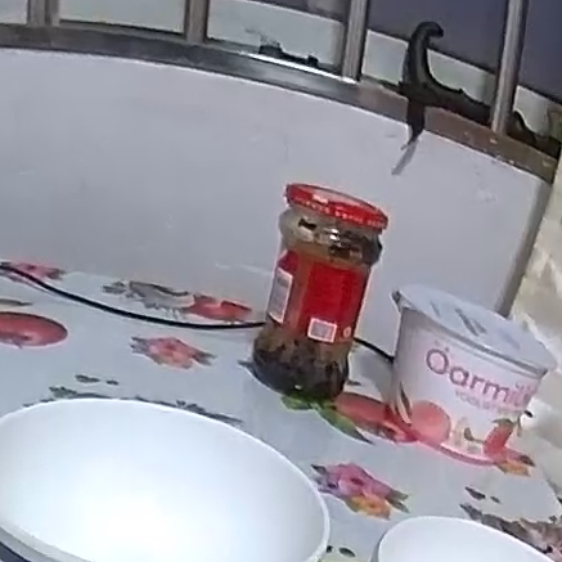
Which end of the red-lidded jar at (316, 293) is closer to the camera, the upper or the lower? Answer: upper
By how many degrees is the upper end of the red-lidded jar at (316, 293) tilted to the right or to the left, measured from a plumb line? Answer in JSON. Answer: {"direction": "right", "degrees": 2}
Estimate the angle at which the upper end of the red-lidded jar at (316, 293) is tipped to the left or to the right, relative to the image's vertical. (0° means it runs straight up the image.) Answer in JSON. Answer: {"direction": "right", "degrees": 15}
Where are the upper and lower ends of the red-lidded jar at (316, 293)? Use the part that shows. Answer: (341, 192) and (288, 394)
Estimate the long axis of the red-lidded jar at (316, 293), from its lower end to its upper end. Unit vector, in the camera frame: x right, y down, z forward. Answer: x=0.26, y=-0.93, z=-0.24
